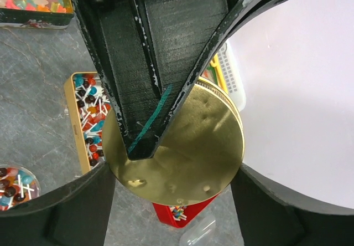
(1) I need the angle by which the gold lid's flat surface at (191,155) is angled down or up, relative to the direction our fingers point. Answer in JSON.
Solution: {"direction": "up", "degrees": 23}
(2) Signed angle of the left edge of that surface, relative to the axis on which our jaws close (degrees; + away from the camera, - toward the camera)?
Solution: 3
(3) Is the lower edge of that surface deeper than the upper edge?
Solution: yes
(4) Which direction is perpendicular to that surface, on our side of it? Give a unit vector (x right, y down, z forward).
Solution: [-0.04, 0.41, -0.91]
